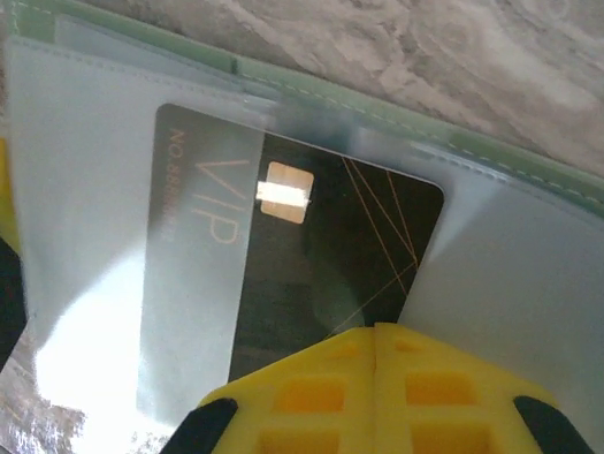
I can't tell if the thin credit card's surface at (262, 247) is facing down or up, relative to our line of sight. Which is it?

Down.

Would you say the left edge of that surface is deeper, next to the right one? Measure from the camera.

Yes.

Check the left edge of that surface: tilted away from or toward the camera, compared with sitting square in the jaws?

Away.

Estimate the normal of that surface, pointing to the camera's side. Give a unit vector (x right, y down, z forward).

[-0.42, 0.40, -0.81]

